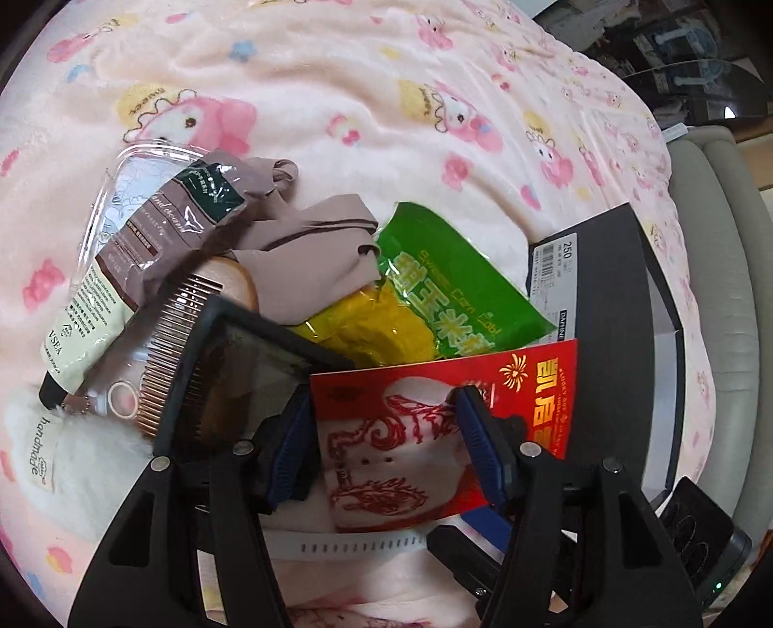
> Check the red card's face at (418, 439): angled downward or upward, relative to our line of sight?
Downward.
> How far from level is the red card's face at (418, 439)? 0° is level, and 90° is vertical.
16 degrees.
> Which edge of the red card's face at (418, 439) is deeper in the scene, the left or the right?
The right edge.
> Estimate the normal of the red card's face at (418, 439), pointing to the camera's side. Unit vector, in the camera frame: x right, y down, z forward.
(0.24, 0.07, -0.97)
